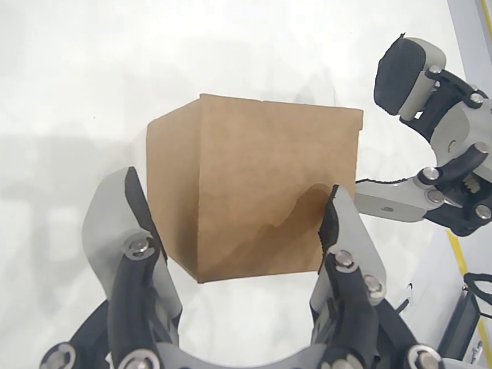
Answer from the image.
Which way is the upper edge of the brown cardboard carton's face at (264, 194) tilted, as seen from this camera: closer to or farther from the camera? Closer to the camera
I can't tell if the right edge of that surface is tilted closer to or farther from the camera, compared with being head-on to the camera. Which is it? Farther from the camera
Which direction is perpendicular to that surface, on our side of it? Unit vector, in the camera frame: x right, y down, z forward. (0.34, 0.15, -0.93)
